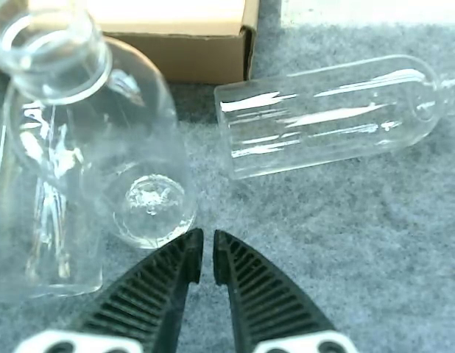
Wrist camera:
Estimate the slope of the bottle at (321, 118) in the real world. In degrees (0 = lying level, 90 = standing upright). 0 deg
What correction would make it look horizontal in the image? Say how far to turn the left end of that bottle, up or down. turn it 13 deg up
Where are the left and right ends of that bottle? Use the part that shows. (221, 140) and (443, 90)
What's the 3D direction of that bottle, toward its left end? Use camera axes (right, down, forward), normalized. x=-0.97, y=0.22, z=-0.02
